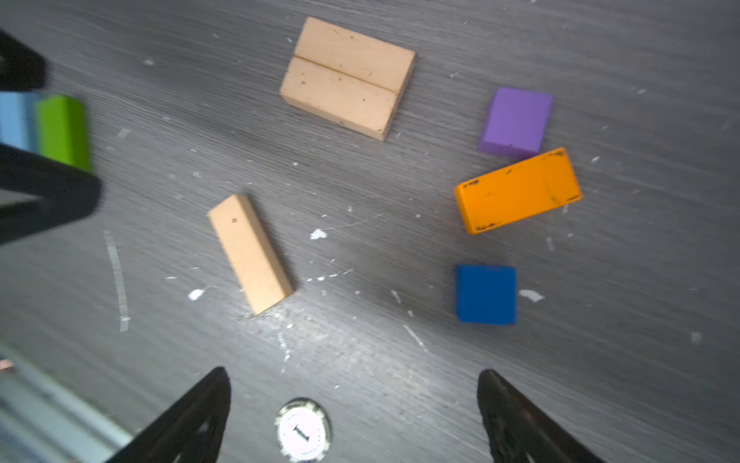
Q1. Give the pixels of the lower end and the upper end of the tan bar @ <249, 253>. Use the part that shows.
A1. <273, 306> and <224, 198>

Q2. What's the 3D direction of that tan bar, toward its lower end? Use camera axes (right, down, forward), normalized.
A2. [0.48, 0.87, -0.09]

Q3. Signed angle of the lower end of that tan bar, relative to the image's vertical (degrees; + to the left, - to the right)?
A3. -24

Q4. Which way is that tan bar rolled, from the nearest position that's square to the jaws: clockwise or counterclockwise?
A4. CCW

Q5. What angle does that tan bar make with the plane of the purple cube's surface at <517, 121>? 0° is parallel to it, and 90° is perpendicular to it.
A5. 0 degrees

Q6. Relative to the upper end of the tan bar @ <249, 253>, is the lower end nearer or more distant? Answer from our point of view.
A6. Nearer

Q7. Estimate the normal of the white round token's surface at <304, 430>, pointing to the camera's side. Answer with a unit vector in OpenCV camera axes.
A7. [-0.13, -0.03, -0.99]

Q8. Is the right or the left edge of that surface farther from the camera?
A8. Left

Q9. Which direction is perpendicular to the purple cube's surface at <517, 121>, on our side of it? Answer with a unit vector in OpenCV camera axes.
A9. [-0.12, -0.04, -0.99]

